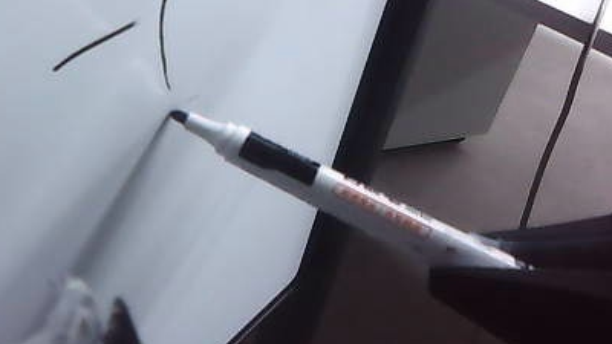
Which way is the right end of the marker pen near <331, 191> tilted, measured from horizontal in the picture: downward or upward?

down

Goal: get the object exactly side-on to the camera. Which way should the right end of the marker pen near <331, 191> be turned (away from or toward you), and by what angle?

turn it away from me by 5°

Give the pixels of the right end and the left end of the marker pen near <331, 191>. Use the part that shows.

<520, 283> and <171, 112>

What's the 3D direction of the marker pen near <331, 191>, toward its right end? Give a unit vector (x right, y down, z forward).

[0.90, 0.42, -0.12]

